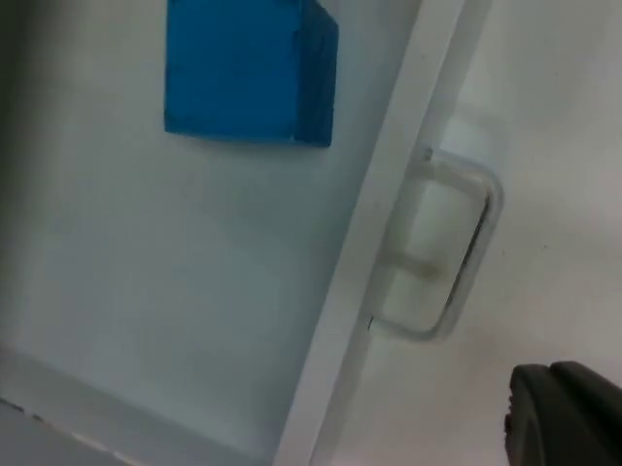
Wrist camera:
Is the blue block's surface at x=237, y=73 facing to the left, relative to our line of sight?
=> yep
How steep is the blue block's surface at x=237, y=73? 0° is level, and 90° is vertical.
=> 6°
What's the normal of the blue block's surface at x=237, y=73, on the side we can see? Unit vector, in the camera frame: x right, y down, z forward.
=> [-0.36, 0.11, -0.93]
